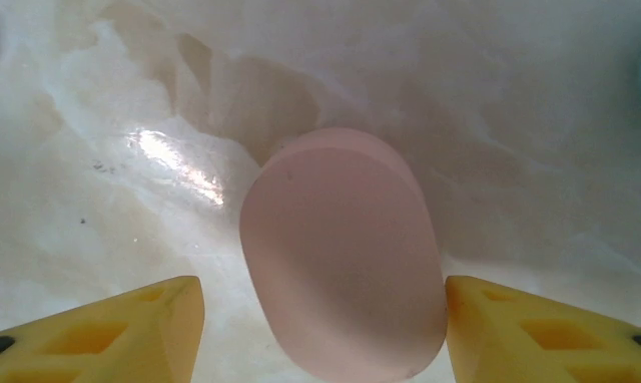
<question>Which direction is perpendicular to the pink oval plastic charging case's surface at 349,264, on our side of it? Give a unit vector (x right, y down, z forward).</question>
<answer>(-0.15, 0.35, -0.93)</answer>
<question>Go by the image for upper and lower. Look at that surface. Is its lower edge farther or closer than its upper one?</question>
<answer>Farther.</answer>
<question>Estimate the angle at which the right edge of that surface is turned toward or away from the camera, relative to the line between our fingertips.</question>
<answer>9 degrees toward.</answer>
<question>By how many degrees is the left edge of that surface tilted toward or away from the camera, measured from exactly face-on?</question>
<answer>6 degrees away.</answer>
